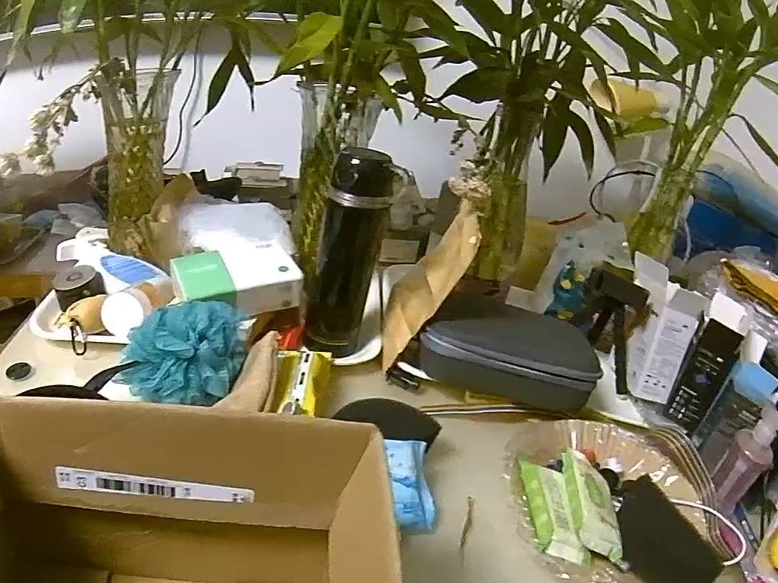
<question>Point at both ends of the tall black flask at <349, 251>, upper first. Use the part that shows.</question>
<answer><371, 149> and <329, 355></answer>
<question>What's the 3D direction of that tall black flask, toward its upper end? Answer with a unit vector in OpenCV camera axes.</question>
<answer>[0.22, -0.86, -0.45]</answer>
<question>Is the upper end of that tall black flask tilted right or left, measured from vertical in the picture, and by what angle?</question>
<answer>12° right.</answer>
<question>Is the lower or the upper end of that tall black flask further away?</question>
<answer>The lower end.</answer>
